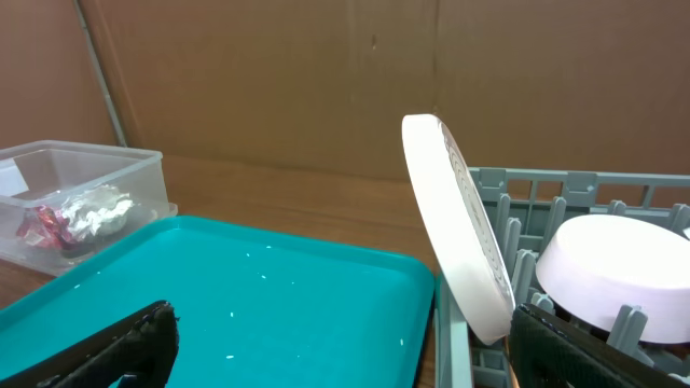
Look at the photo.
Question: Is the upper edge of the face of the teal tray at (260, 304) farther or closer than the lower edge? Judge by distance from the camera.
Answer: farther

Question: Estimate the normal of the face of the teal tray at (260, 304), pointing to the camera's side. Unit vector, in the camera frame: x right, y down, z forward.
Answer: (-0.05, -0.90, -0.42)

